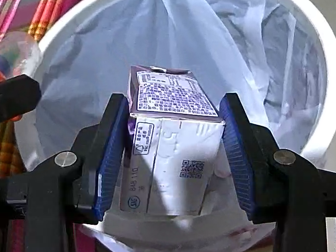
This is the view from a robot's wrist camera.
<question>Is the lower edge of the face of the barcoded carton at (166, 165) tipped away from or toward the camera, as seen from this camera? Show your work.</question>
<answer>Normal (right, down, forward): (0.08, 0.44, -0.89)
Result: away from the camera</answer>
